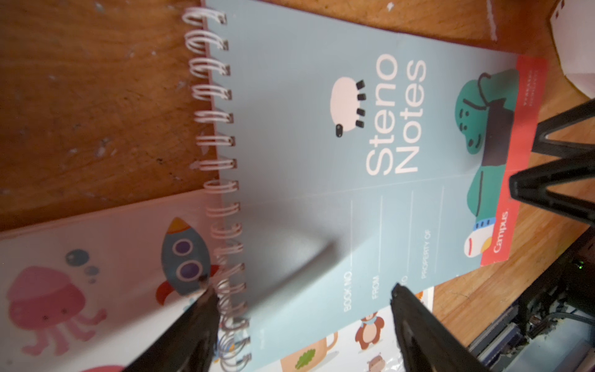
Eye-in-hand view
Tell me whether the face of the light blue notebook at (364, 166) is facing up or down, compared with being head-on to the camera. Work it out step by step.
Normal (right, down, forward): x=0.34, y=0.20, z=-0.92
Result: Down.

